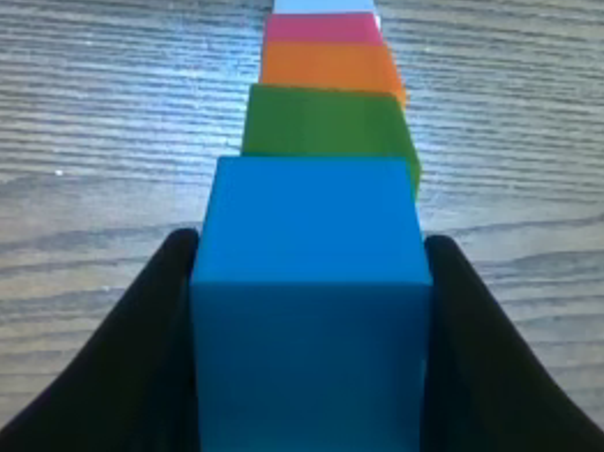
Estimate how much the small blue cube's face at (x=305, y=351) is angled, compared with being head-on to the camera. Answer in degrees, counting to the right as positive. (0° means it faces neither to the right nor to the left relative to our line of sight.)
1

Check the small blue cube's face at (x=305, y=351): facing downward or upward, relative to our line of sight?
down

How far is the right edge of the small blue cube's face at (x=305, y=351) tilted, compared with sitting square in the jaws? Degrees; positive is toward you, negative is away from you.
-6

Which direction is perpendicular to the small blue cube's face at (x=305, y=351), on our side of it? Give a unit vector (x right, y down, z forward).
[0.01, 0.46, -0.89]

